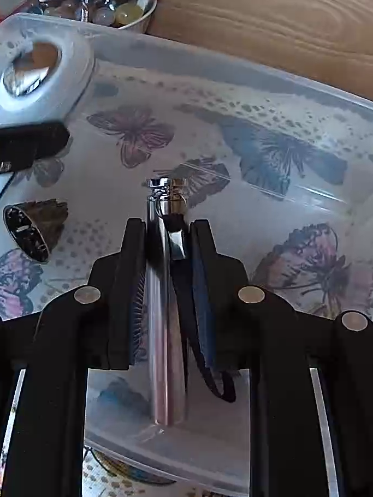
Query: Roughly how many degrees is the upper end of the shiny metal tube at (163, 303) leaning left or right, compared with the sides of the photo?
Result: left by 3°
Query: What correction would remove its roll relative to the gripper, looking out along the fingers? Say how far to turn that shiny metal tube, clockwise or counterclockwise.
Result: turn it clockwise by 3°
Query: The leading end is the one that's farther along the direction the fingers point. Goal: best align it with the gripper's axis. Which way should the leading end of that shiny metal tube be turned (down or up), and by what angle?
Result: turn it down by 59°
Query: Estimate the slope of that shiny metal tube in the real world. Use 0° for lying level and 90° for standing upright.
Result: 24°
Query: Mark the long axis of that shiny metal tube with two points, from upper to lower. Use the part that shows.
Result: (158, 178) and (170, 425)
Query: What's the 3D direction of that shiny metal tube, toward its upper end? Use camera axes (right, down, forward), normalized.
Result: x=-0.05, y=-1.00, z=-0.02
